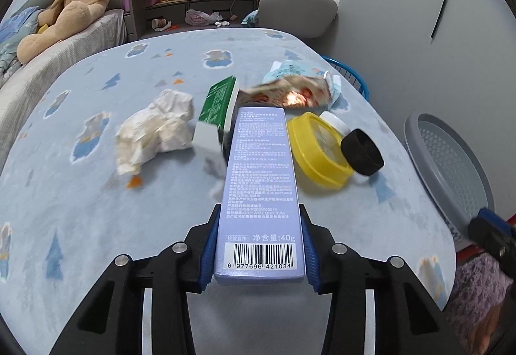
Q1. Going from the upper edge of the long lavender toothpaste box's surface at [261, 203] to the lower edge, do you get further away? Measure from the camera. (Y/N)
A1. N

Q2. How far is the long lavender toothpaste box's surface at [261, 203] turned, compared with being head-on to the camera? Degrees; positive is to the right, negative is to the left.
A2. 2

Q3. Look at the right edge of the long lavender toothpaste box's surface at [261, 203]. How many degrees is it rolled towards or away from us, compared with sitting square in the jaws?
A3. 0°.

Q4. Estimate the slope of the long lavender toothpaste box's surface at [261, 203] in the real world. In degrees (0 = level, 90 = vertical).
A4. 8°.

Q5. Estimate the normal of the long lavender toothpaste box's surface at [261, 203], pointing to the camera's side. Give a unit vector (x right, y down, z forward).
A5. [0.01, -0.62, -0.78]

